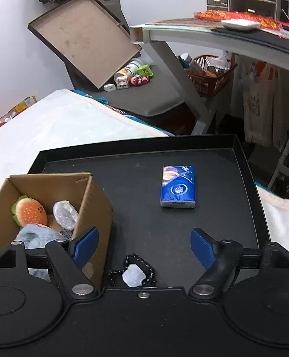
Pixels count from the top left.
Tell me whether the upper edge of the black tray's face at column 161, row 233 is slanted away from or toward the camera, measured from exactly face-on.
Away
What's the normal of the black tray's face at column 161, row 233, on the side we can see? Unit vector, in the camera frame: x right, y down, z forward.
[-0.14, -0.63, -0.77]
